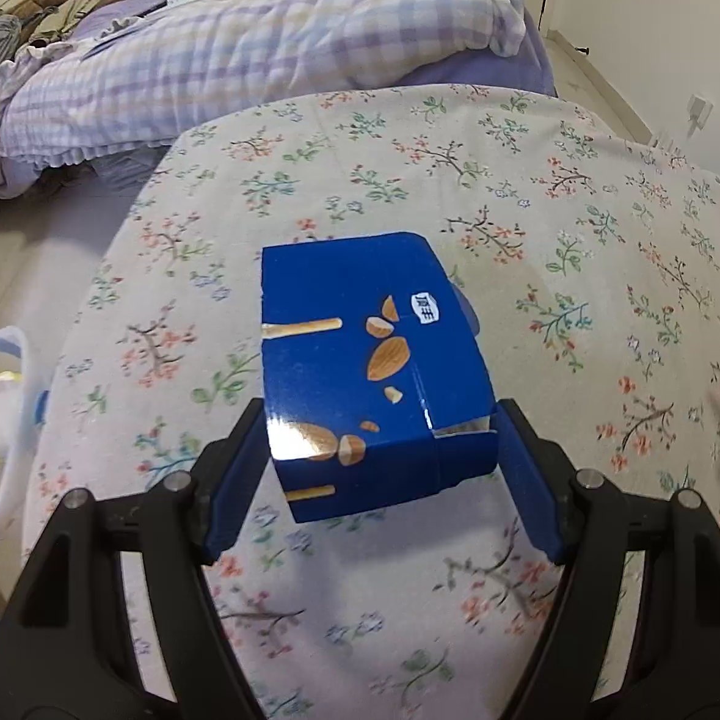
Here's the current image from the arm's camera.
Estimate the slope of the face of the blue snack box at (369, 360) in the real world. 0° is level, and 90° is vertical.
5 deg
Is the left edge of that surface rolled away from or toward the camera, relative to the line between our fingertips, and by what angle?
2 deg toward the camera
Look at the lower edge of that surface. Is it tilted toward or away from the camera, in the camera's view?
toward the camera
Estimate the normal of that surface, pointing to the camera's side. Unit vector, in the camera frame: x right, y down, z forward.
[0.00, -0.52, -0.85]
